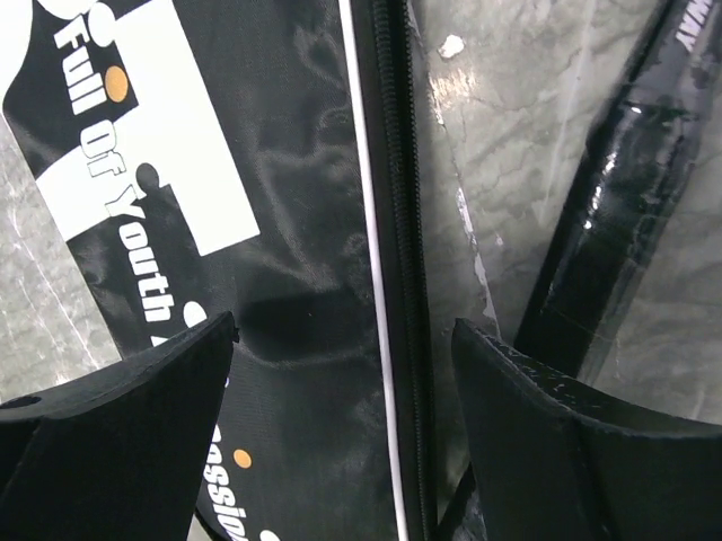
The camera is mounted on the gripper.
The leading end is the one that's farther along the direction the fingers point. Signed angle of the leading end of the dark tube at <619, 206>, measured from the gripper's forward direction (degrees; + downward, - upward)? -62
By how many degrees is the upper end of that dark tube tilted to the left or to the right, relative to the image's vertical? To the right by 22 deg.
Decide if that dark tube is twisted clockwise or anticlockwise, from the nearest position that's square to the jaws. Clockwise.
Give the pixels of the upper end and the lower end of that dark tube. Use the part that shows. <705, 0> and <553, 368>
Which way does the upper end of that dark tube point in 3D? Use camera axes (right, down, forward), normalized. x=0.18, y=-0.91, z=-0.37
